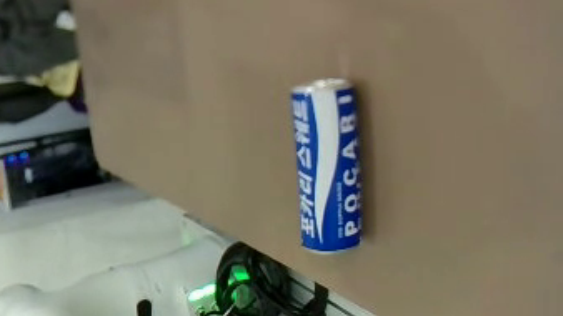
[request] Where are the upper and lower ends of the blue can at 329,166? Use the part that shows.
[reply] 323,80 and 332,252
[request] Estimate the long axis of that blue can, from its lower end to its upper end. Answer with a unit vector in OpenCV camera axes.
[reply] [-0.07, -0.98, -0.21]
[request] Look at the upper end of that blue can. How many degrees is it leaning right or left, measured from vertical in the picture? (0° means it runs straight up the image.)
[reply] Left by 3 degrees
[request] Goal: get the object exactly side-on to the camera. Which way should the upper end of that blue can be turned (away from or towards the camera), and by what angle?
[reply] Turn it away from the camera by 13 degrees
